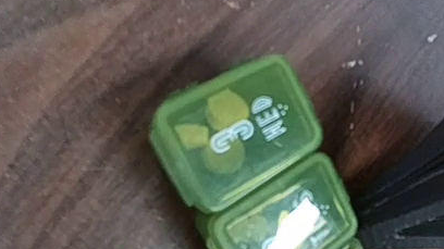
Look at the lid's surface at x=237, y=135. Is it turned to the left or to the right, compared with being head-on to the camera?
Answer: Right.
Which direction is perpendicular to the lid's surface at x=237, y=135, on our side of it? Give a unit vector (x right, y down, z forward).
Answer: x=0.31, y=-0.16, z=-0.94
